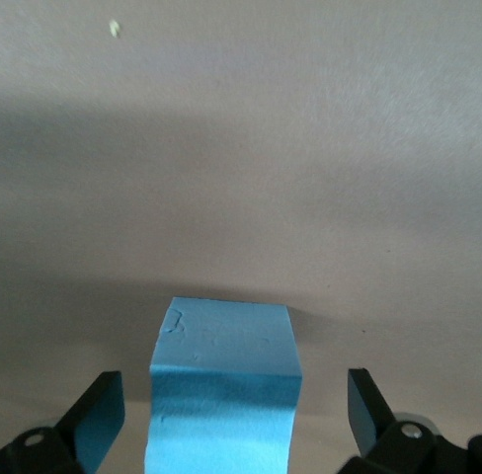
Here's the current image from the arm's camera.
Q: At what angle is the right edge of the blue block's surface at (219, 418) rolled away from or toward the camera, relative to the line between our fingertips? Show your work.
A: Normal (right, down, forward): x=0.00, y=0.21, z=-0.98
Line between the fingertips: x=1.00, y=-0.01, z=-0.04
Result: 2° away.
